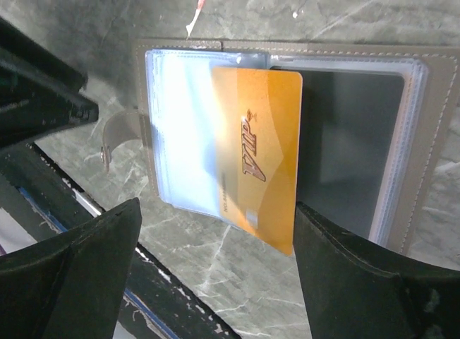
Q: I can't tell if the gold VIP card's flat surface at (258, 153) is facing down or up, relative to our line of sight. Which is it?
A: down
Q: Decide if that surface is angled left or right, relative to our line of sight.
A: left
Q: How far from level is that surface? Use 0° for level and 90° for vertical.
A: 16°
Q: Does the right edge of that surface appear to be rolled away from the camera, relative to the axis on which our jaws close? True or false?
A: false
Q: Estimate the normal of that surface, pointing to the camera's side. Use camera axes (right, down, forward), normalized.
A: x=-0.67, y=0.34, z=-0.66
